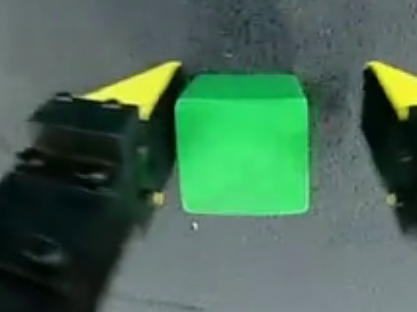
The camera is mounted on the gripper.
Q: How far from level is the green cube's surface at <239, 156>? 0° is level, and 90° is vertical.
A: 7 deg.
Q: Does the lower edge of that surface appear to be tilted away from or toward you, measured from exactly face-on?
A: Away from me.
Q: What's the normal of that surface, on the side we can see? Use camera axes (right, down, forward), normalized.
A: x=-0.02, y=0.38, z=-0.92
